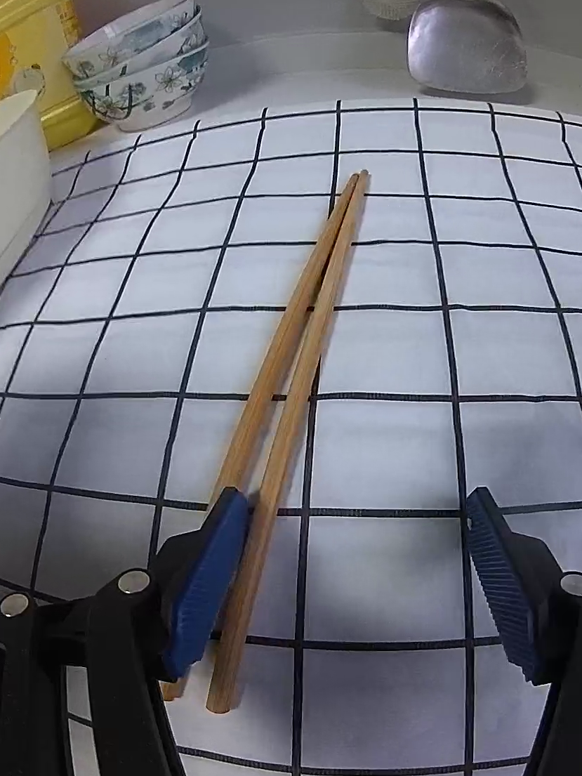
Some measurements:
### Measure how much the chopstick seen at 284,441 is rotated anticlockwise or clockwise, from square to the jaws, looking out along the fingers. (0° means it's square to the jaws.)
15° clockwise

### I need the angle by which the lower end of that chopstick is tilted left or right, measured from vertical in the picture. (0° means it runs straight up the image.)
15° left

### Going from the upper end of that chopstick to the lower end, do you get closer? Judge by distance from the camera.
yes

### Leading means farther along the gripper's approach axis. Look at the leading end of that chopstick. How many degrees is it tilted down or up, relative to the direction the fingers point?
46° up

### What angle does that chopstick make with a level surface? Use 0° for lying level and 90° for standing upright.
0°

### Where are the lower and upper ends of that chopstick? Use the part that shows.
218,713 and 368,171

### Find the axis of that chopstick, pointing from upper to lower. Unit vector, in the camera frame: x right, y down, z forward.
(-0.26, 0.85, -0.46)

